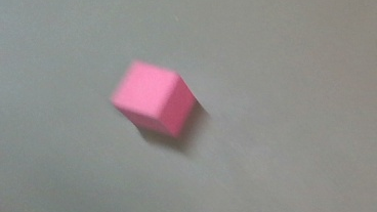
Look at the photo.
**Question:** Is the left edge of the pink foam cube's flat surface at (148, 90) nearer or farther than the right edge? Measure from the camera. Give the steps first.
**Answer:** Normal (right, down, forward): [-0.35, -0.46, -0.82]
Result: farther

